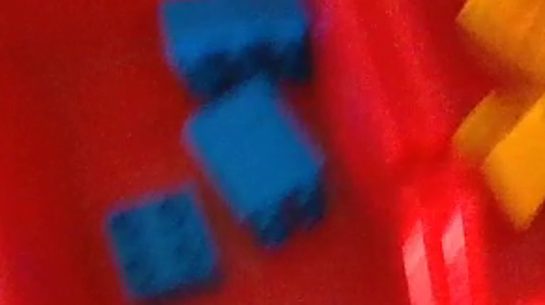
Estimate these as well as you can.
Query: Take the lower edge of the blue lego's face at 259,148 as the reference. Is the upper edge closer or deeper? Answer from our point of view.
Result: Deeper.
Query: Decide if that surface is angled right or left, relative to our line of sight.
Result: Left.
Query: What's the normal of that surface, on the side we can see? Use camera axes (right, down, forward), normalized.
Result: (-0.16, -0.45, -0.88)
